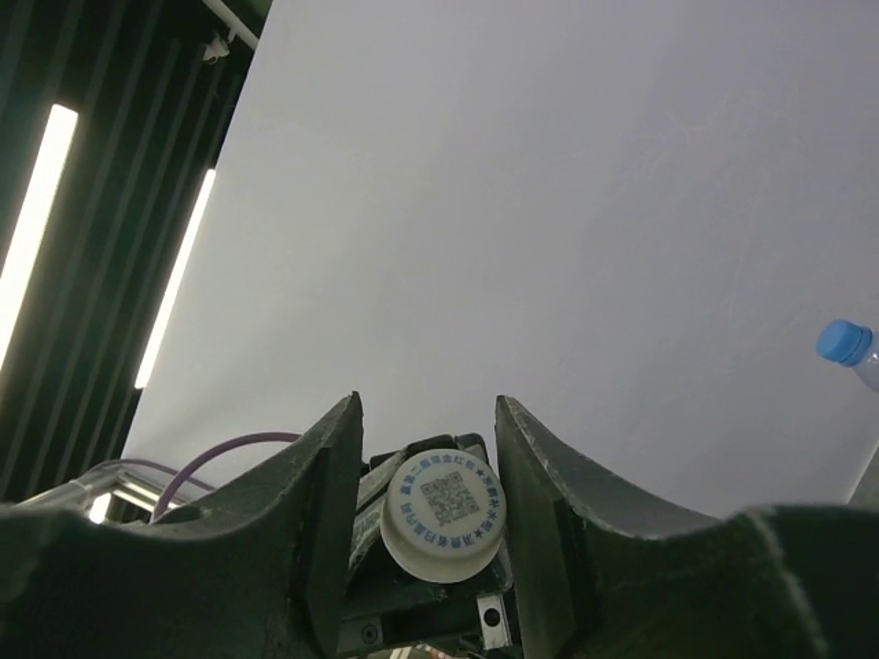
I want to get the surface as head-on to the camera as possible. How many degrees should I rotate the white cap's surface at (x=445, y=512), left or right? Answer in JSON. {"turn": "left", "degrees": 2}
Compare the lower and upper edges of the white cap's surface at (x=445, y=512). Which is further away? the upper edge
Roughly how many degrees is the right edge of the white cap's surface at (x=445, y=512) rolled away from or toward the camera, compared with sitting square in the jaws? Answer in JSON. {"direction": "away", "degrees": 1}
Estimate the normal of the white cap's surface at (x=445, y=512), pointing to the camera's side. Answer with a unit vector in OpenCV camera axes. [0.02, -0.72, -0.69]
